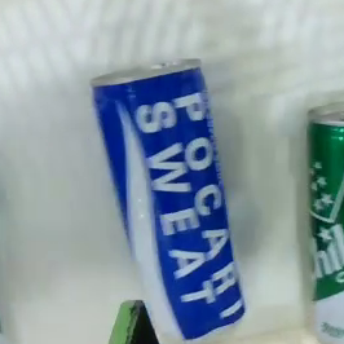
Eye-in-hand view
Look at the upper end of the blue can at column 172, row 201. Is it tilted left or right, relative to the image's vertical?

Left.

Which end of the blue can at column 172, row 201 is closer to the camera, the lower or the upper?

Upper.

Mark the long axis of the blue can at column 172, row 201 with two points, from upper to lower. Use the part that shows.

column 147, row 66 and column 201, row 336

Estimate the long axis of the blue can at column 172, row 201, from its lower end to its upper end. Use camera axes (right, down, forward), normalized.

(-0.18, -0.94, -0.30)

